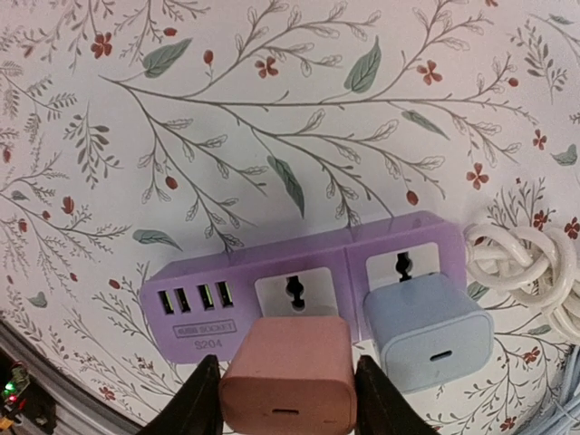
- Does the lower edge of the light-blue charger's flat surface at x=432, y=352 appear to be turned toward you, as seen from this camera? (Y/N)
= N
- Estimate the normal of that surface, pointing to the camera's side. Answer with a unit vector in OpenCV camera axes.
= (-0.07, 0.17, -0.98)
